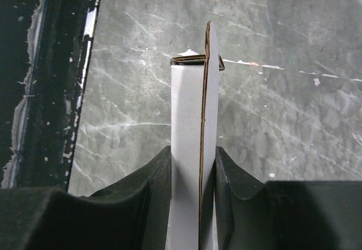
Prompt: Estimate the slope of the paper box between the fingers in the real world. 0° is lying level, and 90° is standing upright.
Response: 9°

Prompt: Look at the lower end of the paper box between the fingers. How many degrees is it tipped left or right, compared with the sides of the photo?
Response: left by 2°

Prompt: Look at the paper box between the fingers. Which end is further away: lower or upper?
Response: lower

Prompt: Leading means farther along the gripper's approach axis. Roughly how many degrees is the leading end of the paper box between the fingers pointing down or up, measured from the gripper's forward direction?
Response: up by 49°

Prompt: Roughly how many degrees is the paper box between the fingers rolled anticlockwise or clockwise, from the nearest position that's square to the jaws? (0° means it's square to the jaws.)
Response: clockwise by 3°

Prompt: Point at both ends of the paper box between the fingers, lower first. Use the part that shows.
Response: 189,249 and 196,21

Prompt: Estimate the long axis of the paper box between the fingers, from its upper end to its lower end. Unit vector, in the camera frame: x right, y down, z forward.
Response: x=-0.02, y=0.99, z=0.16

